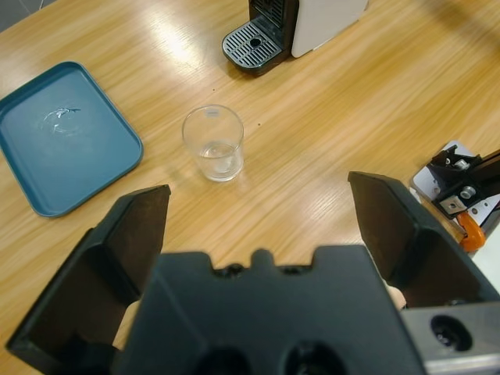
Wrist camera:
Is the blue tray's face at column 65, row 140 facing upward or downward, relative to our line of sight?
up
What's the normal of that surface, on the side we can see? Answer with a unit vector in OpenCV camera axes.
x=0.01, y=-0.32, z=-0.95
